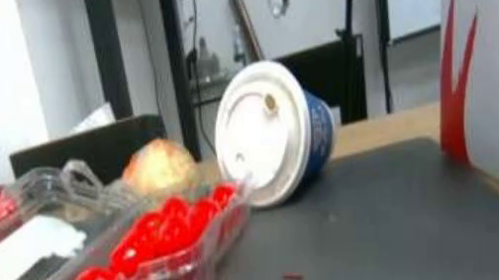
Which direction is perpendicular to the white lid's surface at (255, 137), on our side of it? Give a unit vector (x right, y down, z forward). x=-0.44, y=-0.10, z=-0.89
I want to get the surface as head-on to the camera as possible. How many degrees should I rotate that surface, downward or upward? turn it down by 7 deg
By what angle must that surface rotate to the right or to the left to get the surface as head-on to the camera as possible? turn it right by 25 deg
